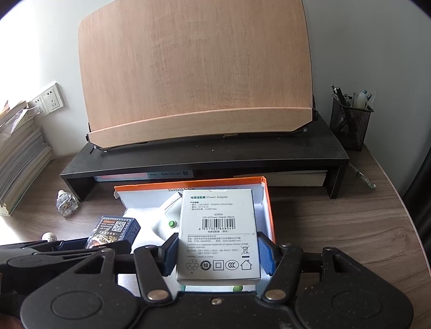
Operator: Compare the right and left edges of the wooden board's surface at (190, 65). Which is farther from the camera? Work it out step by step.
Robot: Normal (right, down, forward): (-0.15, 0.38, -0.91)
Result: the left edge
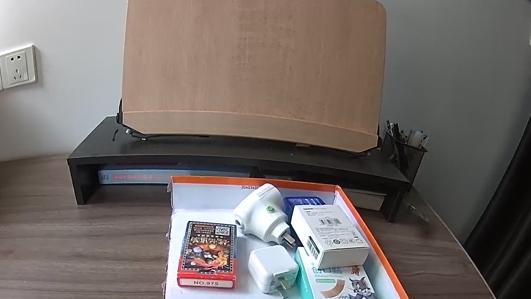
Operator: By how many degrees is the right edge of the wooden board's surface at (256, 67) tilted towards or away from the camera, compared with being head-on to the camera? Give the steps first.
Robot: Normal (right, down, forward): (0.16, 0.11, -0.98)
Result: 8 degrees away from the camera
